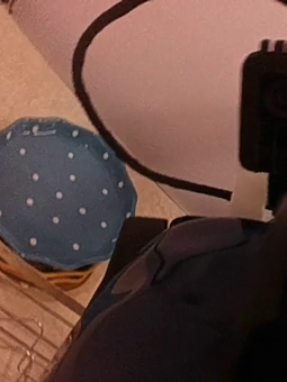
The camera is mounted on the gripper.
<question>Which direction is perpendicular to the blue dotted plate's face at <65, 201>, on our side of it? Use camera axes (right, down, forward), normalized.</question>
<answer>[0.47, -0.57, -0.67]</answer>
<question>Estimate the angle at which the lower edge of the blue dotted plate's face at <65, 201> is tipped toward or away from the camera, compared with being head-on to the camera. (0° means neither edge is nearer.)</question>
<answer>37 degrees toward the camera</answer>
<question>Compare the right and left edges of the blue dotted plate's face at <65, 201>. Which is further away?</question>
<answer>the right edge</answer>
